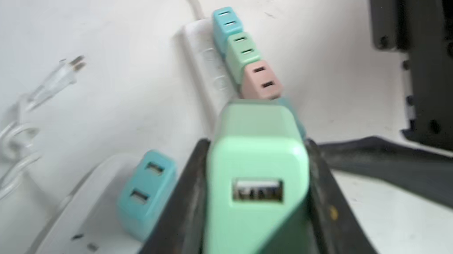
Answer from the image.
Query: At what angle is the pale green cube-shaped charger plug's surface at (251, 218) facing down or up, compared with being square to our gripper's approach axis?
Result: 29° up
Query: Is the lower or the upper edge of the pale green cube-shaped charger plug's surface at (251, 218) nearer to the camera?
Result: upper
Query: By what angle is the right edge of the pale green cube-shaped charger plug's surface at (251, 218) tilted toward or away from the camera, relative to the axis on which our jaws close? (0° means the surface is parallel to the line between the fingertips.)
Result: 2° away
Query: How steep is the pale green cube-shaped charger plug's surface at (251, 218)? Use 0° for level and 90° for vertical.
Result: 52°
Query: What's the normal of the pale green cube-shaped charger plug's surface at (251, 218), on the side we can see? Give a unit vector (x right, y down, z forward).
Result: [-0.05, 0.38, -0.92]
